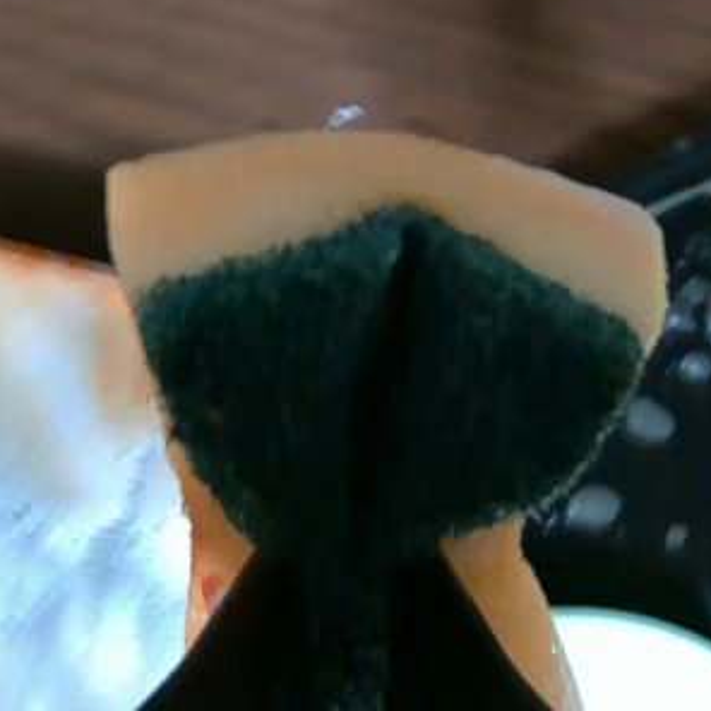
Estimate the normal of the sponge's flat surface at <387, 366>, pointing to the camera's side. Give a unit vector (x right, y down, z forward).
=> [0.16, -0.02, -0.99]
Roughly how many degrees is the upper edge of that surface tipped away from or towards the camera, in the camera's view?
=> 1° away
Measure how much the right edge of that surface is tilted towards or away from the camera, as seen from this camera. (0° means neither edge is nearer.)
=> 12° away
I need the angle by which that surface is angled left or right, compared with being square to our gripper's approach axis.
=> 10° right
